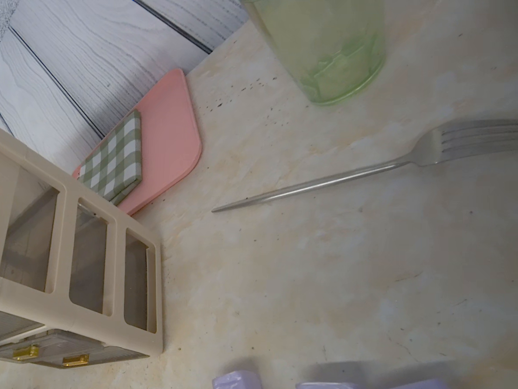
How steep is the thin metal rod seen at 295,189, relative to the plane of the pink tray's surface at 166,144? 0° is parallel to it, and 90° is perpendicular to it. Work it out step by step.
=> Ends: right 410,160; left 212,211
Axis, left to right (right, down, forward): (0.91, -0.20, -0.36)
Other normal: (-0.41, -0.44, -0.80)
Result: 0 degrees
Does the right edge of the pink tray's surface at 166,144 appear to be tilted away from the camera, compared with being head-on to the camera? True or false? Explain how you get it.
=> Normal (right, down, forward): (-0.41, -0.44, -0.80)
Result: false
